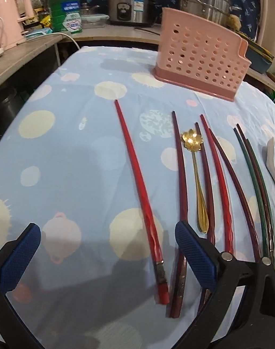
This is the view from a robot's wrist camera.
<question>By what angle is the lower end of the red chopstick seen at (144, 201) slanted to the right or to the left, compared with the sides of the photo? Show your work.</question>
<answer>Ends: lower (165, 304); upper (115, 99)
Result: right by 14°</answer>
